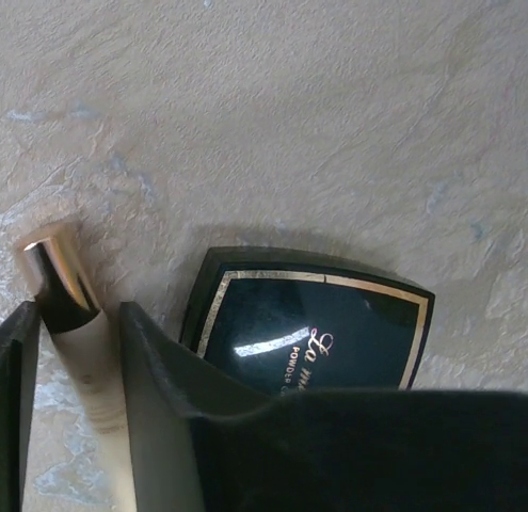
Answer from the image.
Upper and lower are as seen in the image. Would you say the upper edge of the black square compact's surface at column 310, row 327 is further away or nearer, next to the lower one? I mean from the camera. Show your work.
Normal (right, down, forward): (0.29, 0.23, -0.93)
Result: nearer
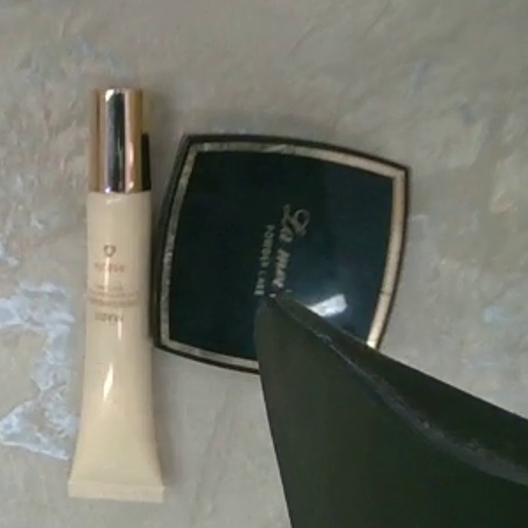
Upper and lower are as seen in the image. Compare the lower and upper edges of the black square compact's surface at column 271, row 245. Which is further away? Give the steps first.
Normal (right, down, forward): (0.14, 0.16, -0.98)
Result: the lower edge
